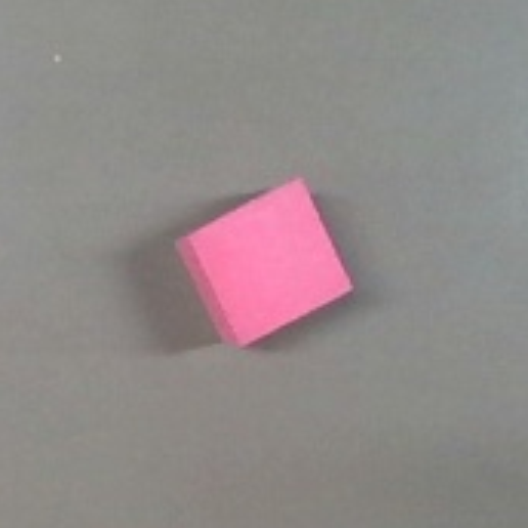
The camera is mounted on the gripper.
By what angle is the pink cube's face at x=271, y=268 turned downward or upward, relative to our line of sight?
1 degree up

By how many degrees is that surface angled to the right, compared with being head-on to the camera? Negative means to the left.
9

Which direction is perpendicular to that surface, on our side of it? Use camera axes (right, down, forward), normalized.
x=0.15, y=-0.02, z=-0.99

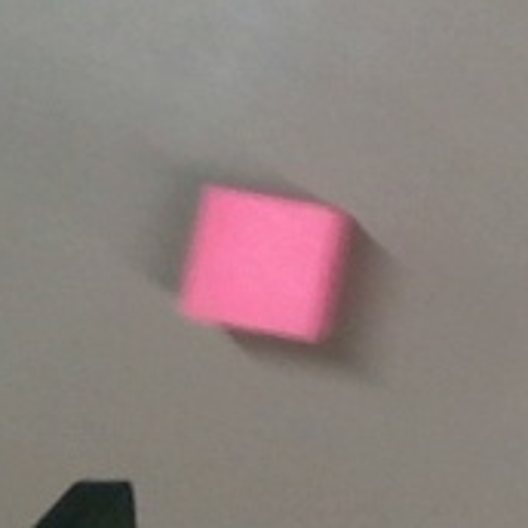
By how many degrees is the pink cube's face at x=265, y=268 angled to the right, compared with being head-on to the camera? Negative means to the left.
-10

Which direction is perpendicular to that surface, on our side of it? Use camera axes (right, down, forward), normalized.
x=-0.18, y=0.00, z=-0.98

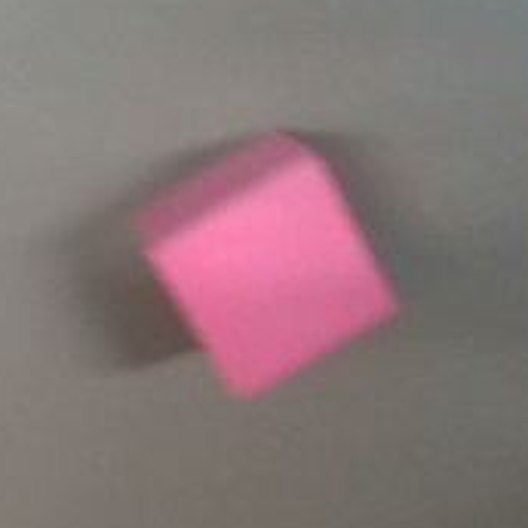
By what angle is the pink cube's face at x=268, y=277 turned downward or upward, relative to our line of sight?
14 degrees down

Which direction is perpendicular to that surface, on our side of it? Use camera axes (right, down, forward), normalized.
x=0.19, y=0.23, z=-0.95

